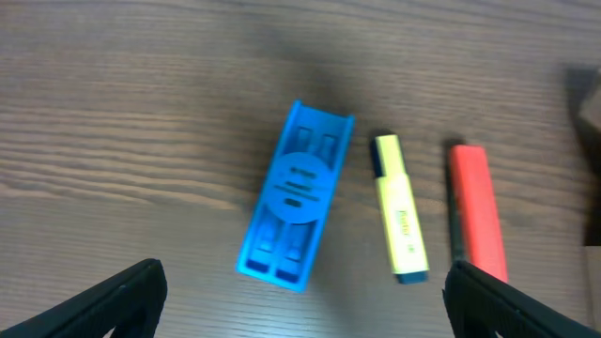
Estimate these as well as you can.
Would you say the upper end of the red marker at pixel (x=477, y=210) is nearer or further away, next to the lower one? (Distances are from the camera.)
further away
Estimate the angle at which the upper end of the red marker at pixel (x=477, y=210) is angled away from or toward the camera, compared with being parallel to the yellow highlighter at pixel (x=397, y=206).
away from the camera by 13 deg
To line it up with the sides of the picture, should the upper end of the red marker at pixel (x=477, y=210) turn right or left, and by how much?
turn it right by 11 deg
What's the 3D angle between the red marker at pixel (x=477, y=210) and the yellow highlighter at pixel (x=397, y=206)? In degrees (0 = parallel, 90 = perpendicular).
13 deg
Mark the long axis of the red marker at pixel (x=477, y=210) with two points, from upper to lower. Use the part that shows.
(x=464, y=144) and (x=490, y=281)
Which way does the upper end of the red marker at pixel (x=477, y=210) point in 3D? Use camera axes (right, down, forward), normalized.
(0.03, -0.93, 0.37)
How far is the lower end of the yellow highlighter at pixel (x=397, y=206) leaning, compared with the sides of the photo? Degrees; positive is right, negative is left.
11
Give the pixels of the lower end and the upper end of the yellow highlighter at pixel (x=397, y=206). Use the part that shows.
(x=412, y=283) and (x=383, y=135)
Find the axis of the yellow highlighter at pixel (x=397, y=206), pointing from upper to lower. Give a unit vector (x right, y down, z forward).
(0.13, 0.97, -0.21)
